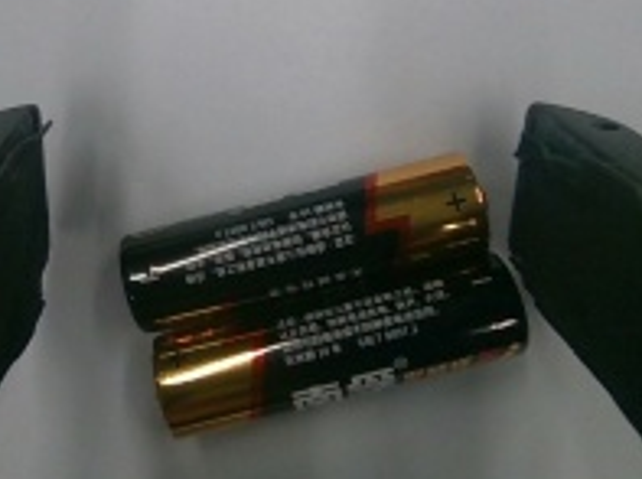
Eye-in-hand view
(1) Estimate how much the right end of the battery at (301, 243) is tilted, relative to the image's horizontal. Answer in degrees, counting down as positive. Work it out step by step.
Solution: Ends: right (483, 193); left (124, 292)
Result: -15
